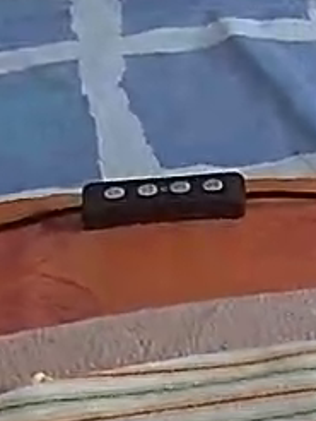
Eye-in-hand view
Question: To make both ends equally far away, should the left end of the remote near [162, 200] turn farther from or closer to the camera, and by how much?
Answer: turn it farther from the camera by 4°

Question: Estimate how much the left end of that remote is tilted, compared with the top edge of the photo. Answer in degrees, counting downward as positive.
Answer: 5

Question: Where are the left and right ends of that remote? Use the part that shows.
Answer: [79, 208] and [246, 194]

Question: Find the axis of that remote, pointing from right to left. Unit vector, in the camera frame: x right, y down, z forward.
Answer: x=-1.00, y=0.06, z=-0.06

